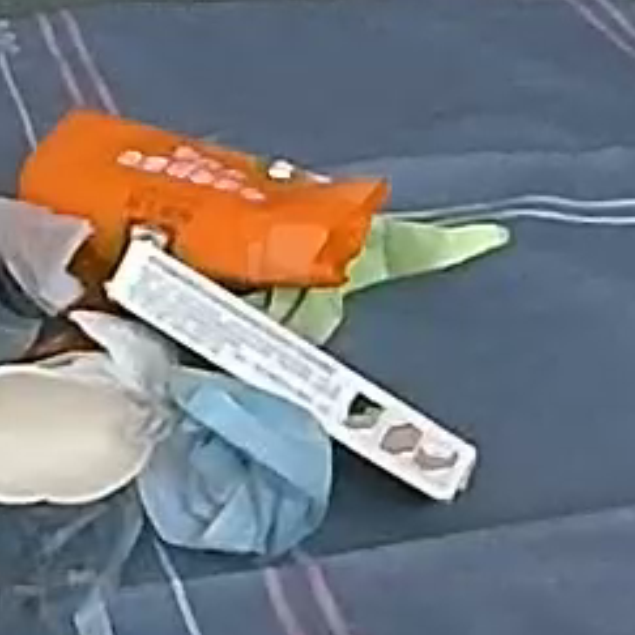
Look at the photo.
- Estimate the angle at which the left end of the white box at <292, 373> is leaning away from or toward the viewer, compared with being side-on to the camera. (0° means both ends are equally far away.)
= Toward by 5 degrees
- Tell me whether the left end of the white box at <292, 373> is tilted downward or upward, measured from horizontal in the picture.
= Up
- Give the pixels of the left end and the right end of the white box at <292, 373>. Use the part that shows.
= <115, 261> and <468, 486>
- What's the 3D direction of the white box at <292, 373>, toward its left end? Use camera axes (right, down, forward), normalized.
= [-0.84, -0.53, -0.08]
